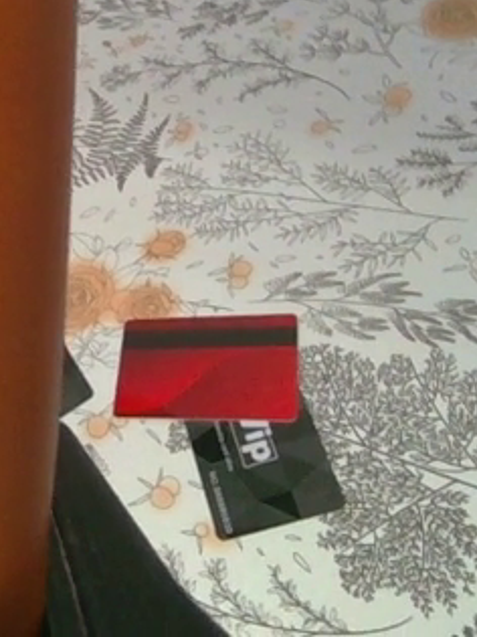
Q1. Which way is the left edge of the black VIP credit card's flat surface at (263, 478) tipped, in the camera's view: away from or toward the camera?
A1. away from the camera

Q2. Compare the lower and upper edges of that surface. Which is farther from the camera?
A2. the upper edge

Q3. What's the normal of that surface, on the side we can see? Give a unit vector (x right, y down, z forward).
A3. x=-0.21, y=-0.49, z=-0.85

